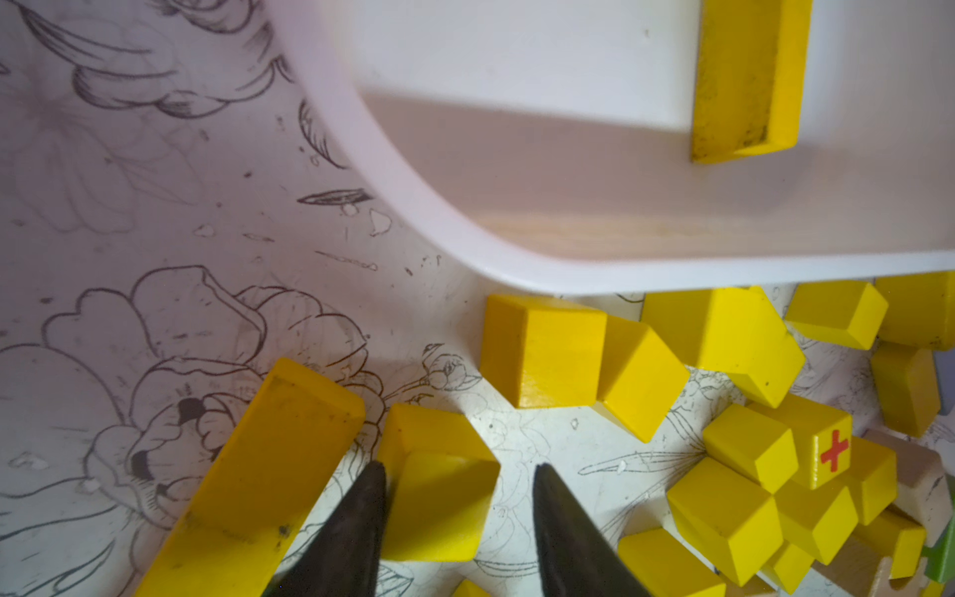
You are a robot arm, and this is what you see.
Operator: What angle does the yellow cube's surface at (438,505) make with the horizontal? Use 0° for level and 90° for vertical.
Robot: 2°
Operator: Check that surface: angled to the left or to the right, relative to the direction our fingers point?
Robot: right
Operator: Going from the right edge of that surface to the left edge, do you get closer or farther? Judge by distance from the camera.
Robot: closer
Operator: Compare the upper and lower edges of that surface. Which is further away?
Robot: lower
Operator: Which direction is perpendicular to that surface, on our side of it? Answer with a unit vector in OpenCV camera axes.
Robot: (0.33, 0.12, -0.94)
